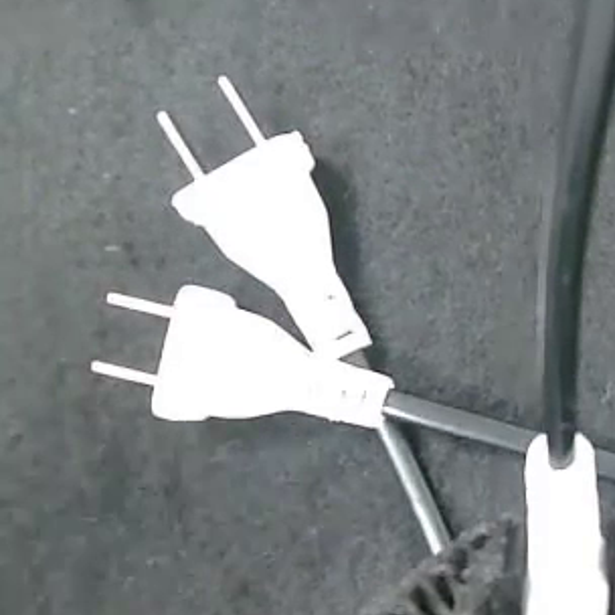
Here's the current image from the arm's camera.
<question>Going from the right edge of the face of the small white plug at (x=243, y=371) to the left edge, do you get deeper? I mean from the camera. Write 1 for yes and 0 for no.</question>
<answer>1</answer>
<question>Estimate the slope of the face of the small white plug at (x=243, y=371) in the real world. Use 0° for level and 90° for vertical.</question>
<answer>11°</answer>
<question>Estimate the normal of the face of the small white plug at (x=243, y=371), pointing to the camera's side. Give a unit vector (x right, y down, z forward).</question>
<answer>x=-0.36, y=0.04, z=-0.93</answer>
